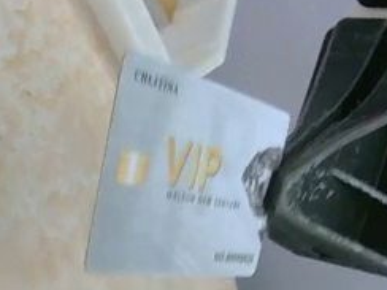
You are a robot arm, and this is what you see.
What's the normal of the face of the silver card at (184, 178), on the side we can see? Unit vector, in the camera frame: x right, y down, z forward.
[0.80, 0.08, -0.59]
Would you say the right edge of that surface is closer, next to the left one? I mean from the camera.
no
